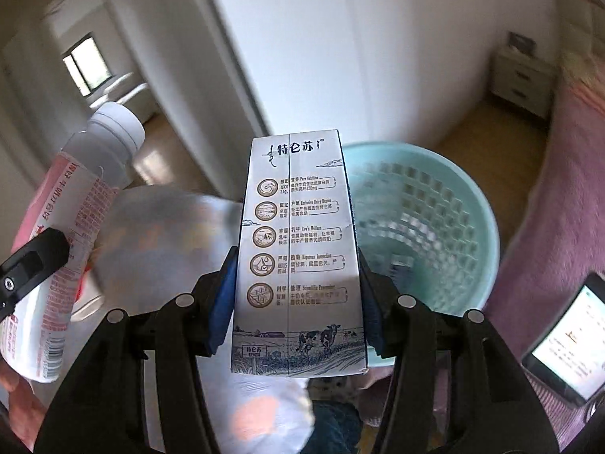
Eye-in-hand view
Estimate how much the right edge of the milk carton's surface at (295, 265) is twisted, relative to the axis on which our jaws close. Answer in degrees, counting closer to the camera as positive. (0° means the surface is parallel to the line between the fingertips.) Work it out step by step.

Normal (right, down, forward): [-0.07, -0.45, -0.89]
Line between the fingertips: [1.00, 0.00, 0.02]
Result: 5

